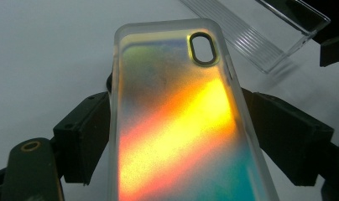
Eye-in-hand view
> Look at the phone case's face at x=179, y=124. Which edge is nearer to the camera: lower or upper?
Lower.
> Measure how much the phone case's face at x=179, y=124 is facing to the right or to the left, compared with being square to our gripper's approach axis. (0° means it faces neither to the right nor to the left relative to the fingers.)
3 deg left.
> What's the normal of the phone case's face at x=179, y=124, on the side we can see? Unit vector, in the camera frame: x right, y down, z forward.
[0.00, -0.44, -0.90]
